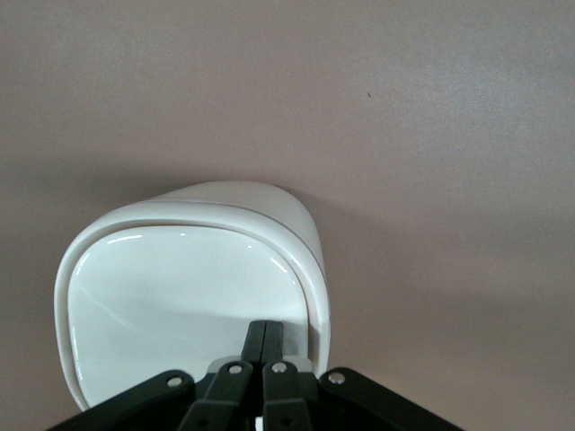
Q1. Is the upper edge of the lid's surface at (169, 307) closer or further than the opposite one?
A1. Closer

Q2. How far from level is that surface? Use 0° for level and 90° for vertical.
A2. 3 deg

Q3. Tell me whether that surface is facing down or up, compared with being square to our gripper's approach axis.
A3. Down

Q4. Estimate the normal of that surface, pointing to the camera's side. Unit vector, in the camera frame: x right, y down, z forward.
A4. (-0.06, 0.27, -0.96)

